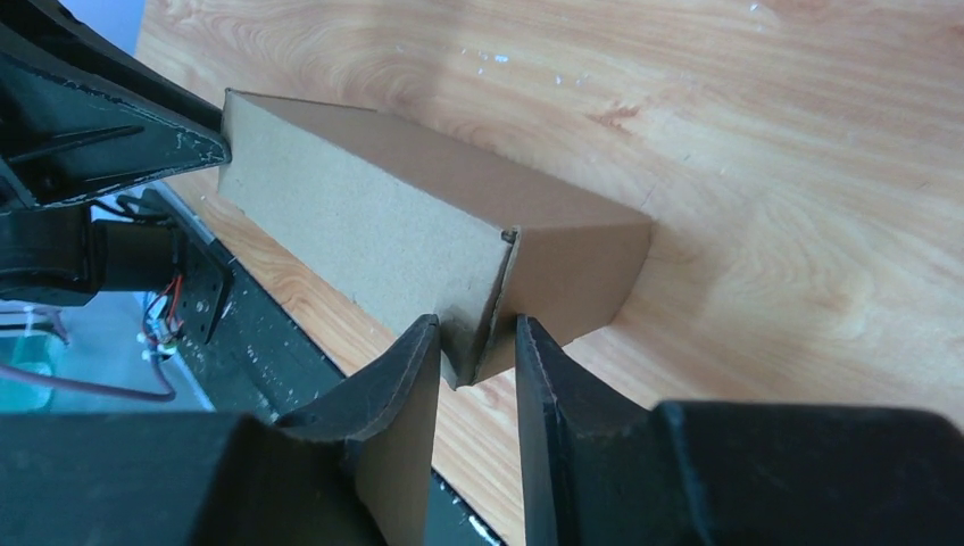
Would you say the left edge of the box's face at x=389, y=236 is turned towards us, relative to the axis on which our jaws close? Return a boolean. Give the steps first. Normal (right, down, forward): (-0.62, 0.03, -0.78)
Line between the fingertips: (1.00, -0.01, -0.01)
Result: False
